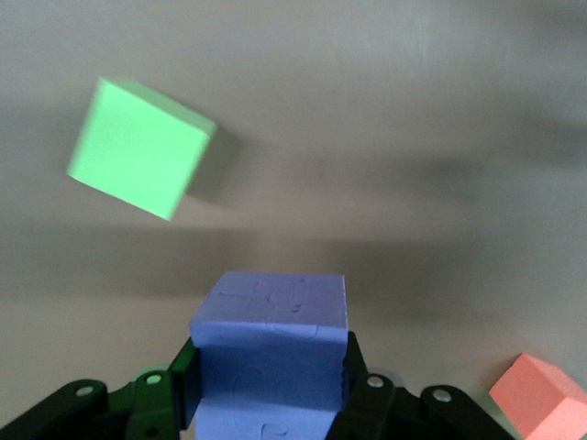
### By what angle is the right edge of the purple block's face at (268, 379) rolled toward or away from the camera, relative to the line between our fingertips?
toward by 5 degrees

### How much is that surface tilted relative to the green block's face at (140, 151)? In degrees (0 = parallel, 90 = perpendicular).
17 degrees

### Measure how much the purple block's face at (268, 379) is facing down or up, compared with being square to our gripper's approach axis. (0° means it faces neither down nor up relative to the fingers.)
down by 6 degrees

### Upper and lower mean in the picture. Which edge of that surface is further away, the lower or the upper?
lower

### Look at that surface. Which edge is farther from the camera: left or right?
left

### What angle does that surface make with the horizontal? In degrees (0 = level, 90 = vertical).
16 degrees

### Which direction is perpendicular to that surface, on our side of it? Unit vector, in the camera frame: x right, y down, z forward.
x=-0.10, y=0.18, z=-0.98

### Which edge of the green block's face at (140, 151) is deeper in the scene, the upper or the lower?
lower

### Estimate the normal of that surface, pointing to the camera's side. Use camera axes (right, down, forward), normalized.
x=0.13, y=0.36, z=-0.92

